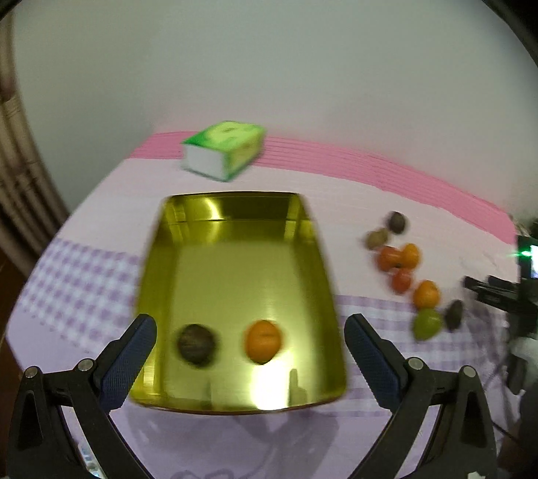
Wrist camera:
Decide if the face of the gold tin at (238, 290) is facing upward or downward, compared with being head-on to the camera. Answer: upward
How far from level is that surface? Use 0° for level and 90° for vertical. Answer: 1 degree
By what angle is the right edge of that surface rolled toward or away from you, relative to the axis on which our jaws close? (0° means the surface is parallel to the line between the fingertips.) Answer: 1 degree away from me
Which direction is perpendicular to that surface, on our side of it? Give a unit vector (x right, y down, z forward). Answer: (0.09, -0.65, -0.75)
